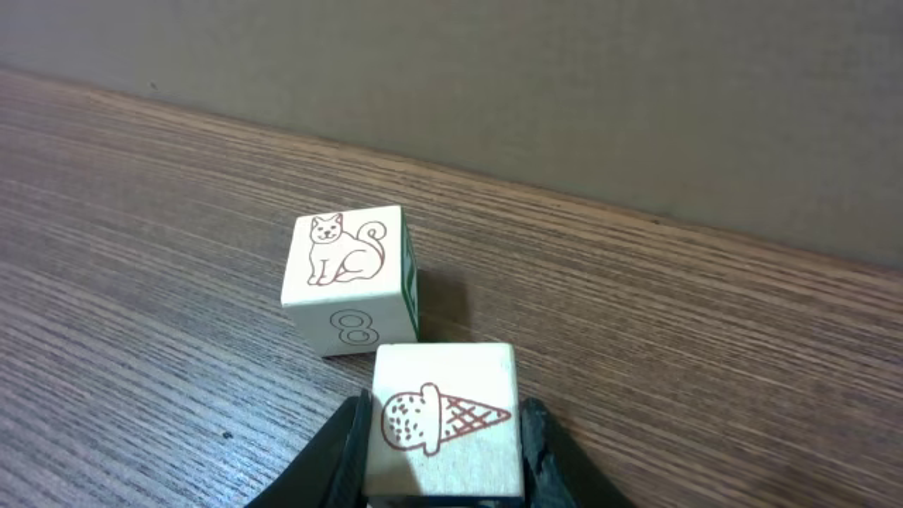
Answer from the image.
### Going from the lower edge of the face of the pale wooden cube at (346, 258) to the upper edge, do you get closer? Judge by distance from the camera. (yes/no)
No

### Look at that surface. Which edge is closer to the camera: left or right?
Right

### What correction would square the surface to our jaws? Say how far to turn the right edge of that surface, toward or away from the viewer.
Turn it away from the viewer by 7°

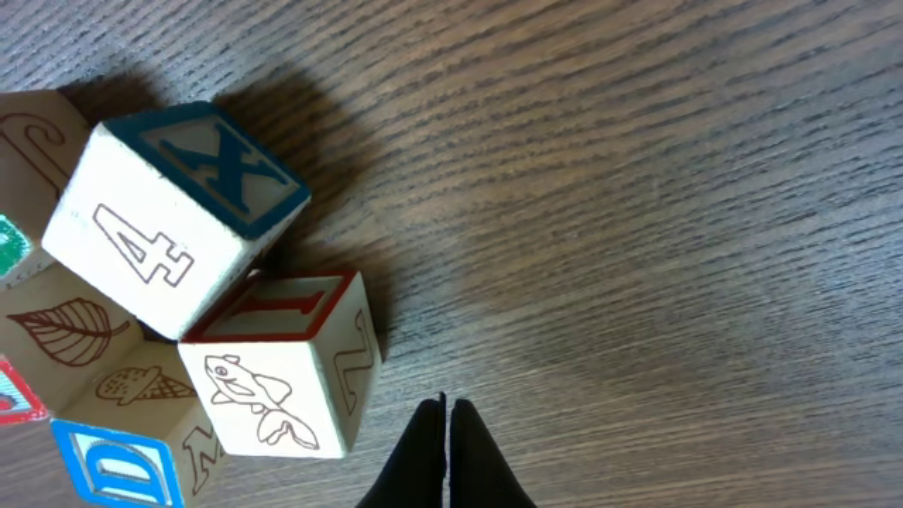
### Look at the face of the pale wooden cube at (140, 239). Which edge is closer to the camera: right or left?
Right

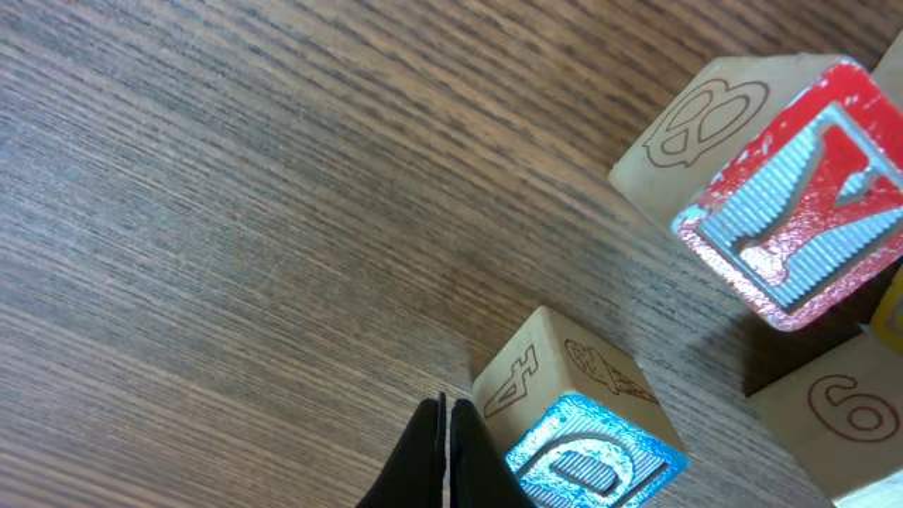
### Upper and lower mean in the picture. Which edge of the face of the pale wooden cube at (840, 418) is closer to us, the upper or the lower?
Lower

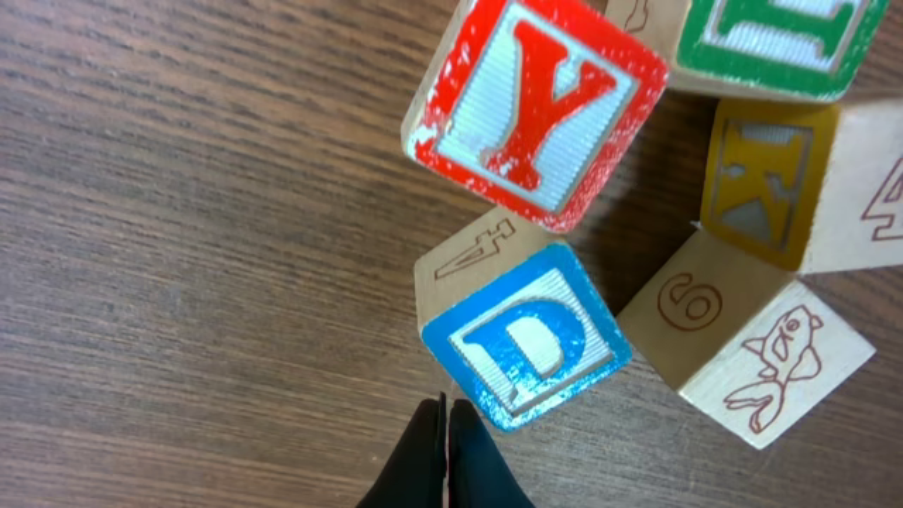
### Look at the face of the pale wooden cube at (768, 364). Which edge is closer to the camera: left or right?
Left

